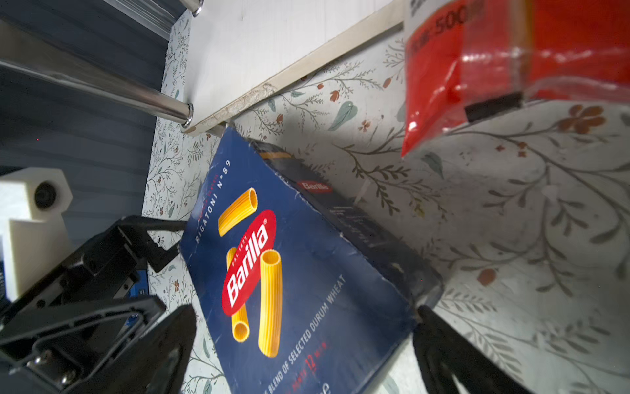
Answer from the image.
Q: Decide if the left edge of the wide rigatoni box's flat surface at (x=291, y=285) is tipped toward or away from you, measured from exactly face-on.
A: Away.
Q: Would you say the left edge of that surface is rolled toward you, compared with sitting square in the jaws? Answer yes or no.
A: No.
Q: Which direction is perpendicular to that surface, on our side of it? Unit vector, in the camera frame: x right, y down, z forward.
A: (-0.61, -0.12, -0.78)
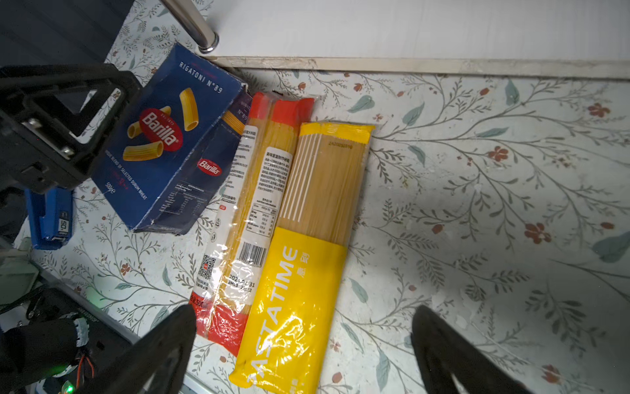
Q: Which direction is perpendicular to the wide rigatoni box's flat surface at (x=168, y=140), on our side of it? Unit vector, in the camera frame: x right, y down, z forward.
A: (-0.20, -0.27, -0.94)
